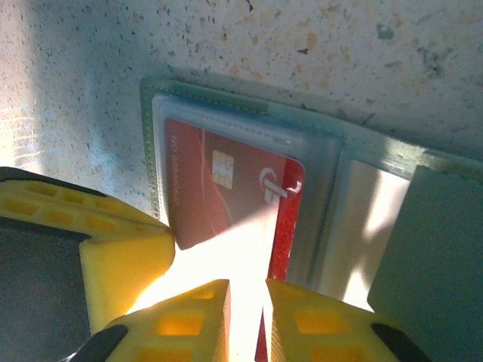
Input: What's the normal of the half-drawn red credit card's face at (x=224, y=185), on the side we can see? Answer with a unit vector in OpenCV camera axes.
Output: [-0.65, 0.30, -0.70]
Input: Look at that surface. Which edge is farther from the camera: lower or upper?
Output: Lower
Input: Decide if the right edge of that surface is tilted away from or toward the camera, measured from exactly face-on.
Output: Toward
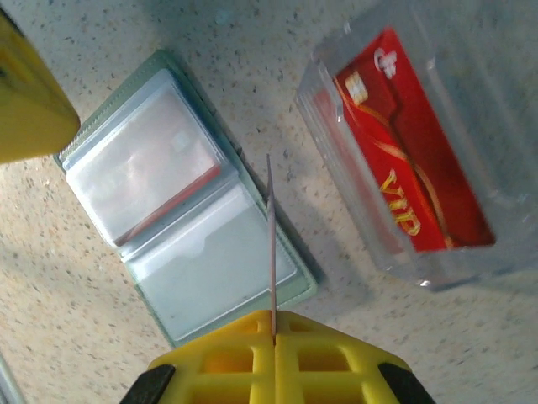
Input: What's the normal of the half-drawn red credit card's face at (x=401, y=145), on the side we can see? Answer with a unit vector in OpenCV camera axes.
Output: [-0.78, 0.38, -0.49]
